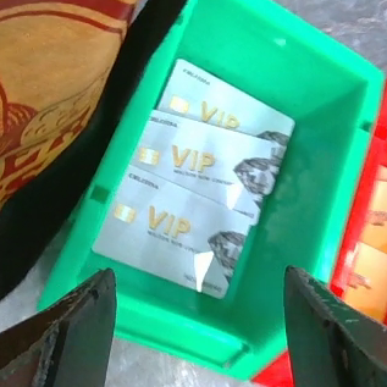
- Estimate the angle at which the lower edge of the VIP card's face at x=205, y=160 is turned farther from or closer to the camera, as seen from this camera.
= closer by 5 degrees
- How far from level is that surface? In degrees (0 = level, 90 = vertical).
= 8 degrees
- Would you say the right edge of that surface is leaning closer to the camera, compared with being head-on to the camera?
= no
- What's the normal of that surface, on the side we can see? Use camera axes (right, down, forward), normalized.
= [0.27, -0.01, -0.96]
